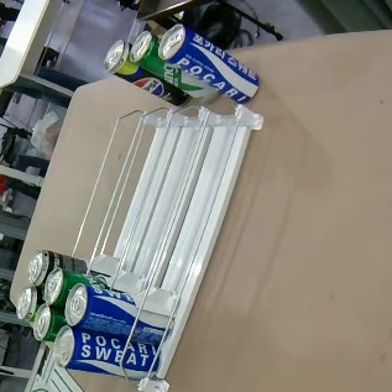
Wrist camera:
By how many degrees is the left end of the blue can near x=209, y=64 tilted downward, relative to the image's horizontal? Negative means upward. -30
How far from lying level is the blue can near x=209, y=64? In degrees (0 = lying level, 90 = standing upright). 87°.
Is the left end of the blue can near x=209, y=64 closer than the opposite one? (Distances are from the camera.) Yes.
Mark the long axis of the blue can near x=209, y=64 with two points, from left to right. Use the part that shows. x=162, y=38 and x=255, y=93
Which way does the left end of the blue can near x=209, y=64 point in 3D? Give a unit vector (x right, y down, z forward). [-0.76, -0.31, -0.57]
